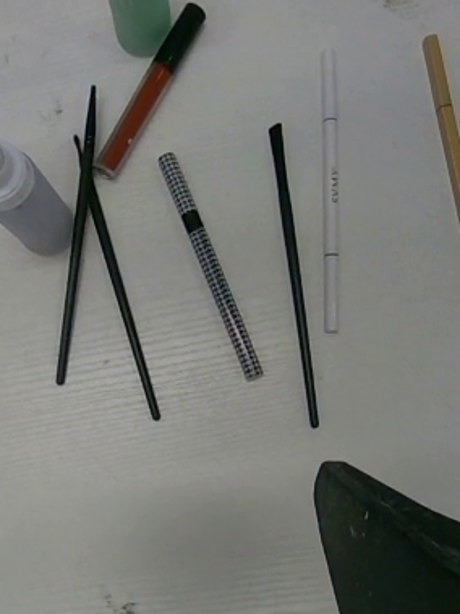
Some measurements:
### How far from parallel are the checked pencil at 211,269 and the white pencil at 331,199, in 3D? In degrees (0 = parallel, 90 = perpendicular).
22 degrees

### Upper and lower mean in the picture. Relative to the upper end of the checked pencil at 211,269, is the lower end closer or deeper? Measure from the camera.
closer

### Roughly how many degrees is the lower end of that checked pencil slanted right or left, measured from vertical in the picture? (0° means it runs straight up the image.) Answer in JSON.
{"direction": "right", "degrees": 22}

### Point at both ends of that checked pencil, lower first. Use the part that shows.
256,379 and 164,154

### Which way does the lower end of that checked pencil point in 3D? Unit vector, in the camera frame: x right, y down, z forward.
(0.38, 0.91, -0.19)

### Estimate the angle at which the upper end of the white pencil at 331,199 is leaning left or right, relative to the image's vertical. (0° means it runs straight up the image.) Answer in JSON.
{"direction": "left", "degrees": 1}

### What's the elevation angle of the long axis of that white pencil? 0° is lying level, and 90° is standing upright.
1 degree

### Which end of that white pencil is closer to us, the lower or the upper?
lower

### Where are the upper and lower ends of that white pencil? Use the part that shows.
329,50 and 332,333

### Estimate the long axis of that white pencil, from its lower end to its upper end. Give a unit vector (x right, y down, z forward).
(0.00, -0.98, 0.21)

